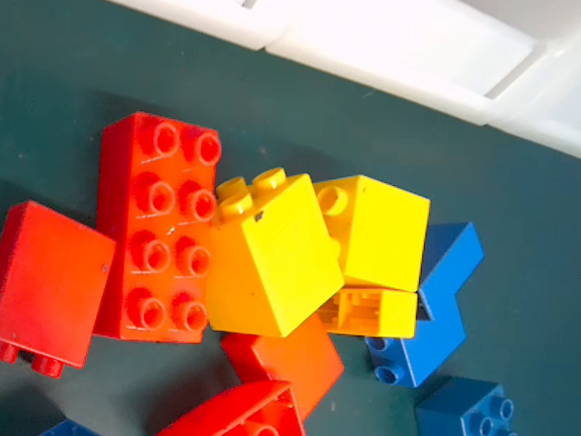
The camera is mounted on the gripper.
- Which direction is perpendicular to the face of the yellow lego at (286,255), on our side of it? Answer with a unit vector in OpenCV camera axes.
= [0.76, -0.03, -0.65]
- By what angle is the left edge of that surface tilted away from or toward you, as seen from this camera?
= Toward by 49°
